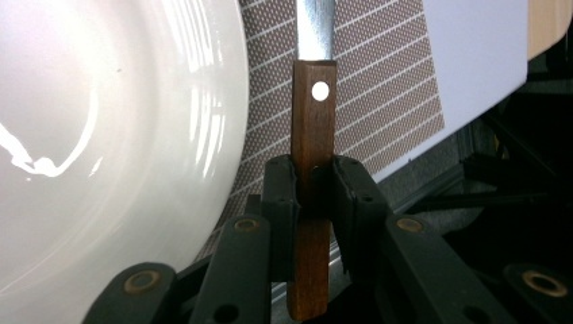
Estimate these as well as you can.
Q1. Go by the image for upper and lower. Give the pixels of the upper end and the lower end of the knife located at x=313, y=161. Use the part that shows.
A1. x=317, y=0 and x=309, y=321

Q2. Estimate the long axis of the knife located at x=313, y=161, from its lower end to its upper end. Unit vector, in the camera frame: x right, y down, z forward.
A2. [0.01, -0.98, -0.20]

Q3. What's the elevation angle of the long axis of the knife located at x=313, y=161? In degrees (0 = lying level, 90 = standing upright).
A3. 4 degrees.

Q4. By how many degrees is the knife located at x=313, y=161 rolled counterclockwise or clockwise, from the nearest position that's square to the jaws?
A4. 0 degrees.

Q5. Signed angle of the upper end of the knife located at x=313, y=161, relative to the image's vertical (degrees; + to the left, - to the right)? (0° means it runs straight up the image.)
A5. -2

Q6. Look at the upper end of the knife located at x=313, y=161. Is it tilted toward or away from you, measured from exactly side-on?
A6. Toward.

